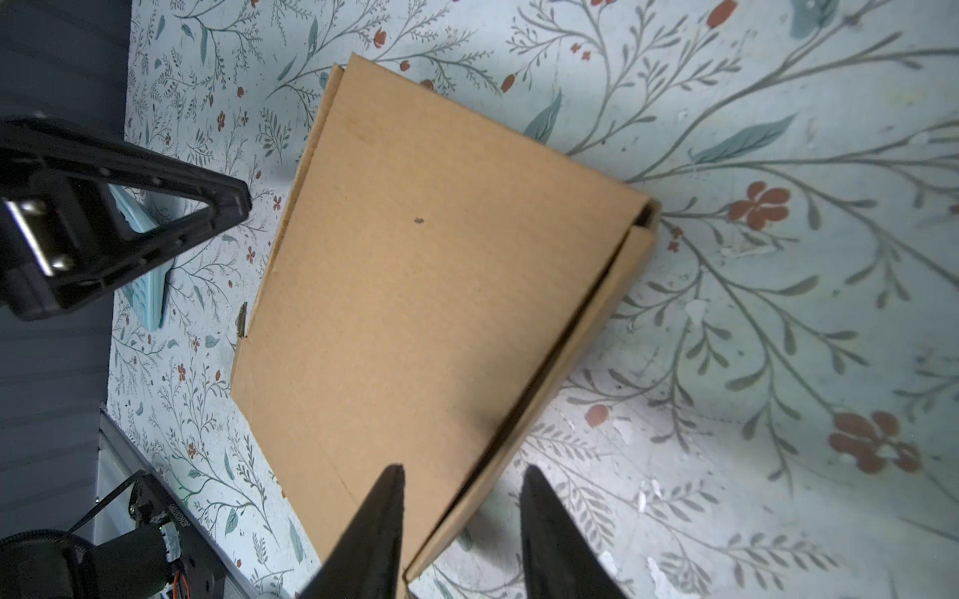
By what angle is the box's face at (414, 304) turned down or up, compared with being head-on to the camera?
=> 0 degrees
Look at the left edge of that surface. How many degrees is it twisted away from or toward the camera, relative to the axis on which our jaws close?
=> 33 degrees away
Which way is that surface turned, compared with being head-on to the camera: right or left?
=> left
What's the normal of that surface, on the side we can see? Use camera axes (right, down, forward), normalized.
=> (-0.51, -0.01, -0.86)
